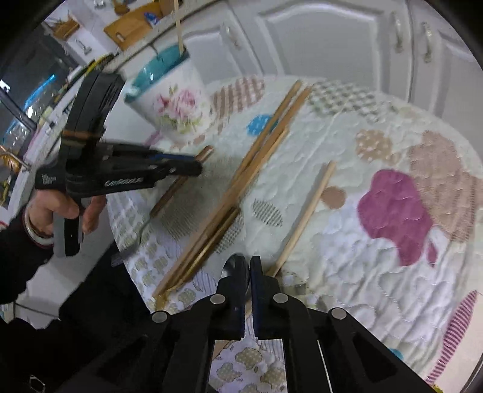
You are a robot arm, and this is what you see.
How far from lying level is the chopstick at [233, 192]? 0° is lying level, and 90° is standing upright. 2 deg.
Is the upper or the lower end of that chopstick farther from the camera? The upper end.
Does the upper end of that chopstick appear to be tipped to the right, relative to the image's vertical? Yes.
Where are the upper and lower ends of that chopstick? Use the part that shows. [313, 89] and [159, 300]
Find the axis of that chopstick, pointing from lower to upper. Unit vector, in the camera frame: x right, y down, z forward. [0.56, -0.79, 0.25]
